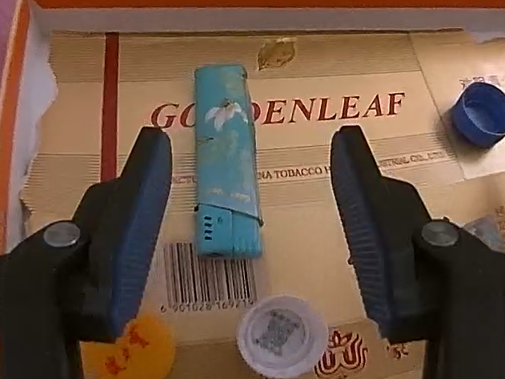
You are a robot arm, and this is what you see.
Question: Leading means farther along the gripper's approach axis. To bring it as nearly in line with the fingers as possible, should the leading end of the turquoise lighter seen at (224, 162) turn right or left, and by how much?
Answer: turn it 5 degrees right

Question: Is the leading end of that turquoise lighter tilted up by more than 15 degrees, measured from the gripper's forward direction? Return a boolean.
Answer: true

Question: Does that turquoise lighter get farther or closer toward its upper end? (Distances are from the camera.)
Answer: farther

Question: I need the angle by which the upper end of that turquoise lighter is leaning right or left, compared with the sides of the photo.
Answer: 3 degrees left

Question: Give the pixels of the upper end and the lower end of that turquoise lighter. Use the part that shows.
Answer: (219, 64) and (230, 259)

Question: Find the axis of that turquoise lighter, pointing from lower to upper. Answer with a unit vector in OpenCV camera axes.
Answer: (-0.08, -0.92, 0.38)

